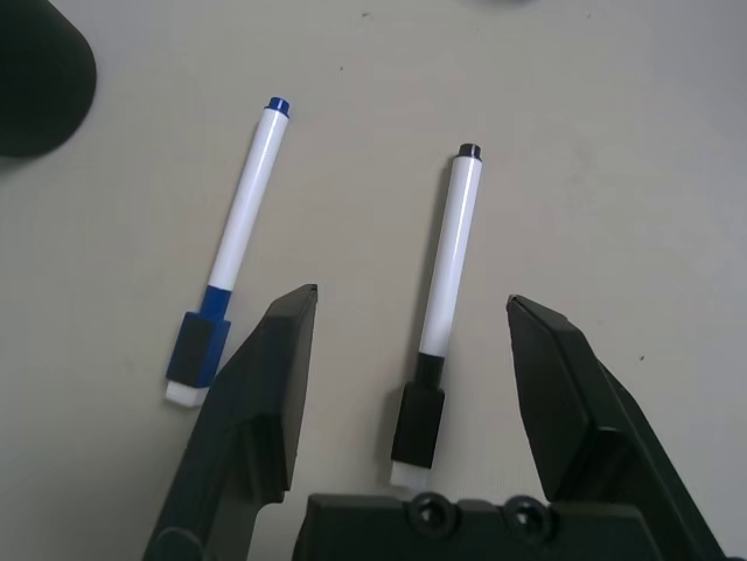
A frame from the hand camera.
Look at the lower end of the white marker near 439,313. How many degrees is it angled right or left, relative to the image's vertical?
left by 10°
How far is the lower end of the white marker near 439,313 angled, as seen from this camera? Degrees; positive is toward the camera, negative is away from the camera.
7
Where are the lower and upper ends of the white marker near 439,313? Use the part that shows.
407,488 and 469,144
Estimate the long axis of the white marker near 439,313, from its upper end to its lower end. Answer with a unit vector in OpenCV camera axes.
(-0.20, 0.97, -0.15)
